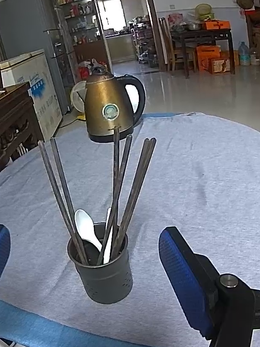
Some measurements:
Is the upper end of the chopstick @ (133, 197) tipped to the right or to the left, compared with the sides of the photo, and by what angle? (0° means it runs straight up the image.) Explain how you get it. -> Ends: upper (151, 137); lower (113, 256)
Result: 18° to the right
